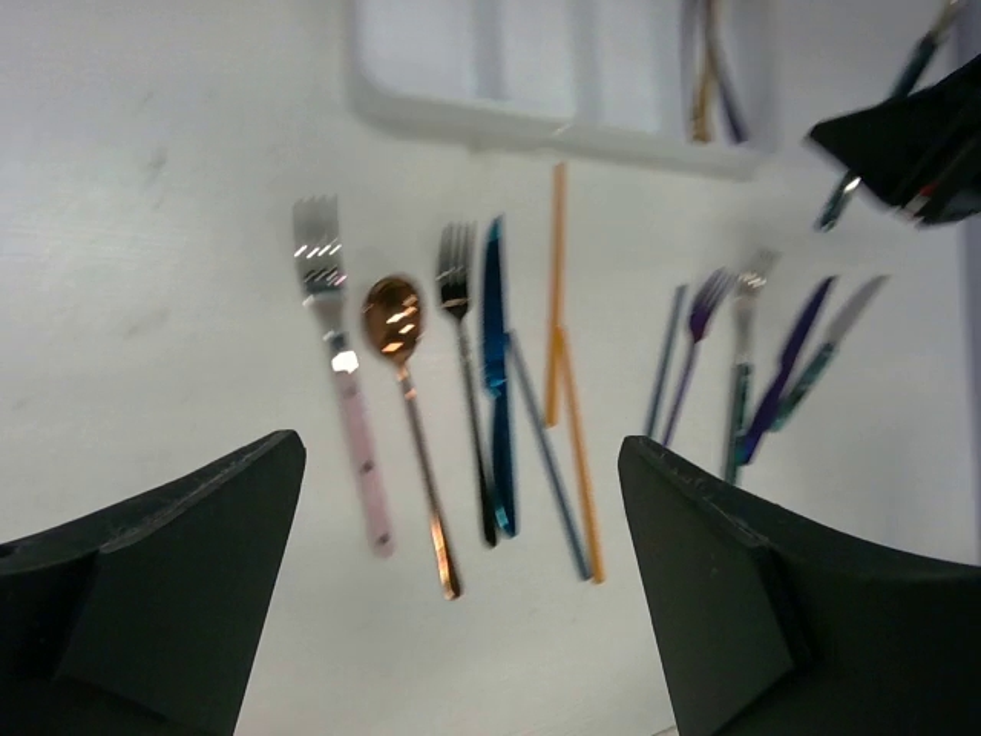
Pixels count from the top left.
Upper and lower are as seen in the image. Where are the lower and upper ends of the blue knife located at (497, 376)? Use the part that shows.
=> (506, 536) and (489, 217)
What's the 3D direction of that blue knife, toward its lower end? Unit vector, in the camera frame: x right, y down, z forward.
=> x=0.05, y=1.00, z=-0.02
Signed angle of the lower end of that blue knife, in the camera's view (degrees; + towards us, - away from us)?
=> 0
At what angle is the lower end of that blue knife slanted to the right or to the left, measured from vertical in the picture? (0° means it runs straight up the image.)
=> To the right by 3°.
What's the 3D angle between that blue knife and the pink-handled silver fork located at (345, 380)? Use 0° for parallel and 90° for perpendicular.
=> 10°.
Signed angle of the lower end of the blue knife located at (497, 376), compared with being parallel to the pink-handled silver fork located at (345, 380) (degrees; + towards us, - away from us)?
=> 4
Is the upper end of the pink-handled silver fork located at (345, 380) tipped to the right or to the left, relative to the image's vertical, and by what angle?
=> To the left by 12°.
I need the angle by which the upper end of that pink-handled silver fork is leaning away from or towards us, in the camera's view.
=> Towards us by 1°.
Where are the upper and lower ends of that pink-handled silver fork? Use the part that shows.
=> (306, 200) and (385, 556)
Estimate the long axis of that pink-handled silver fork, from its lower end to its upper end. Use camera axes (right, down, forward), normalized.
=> x=-0.20, y=-0.98, z=-0.05
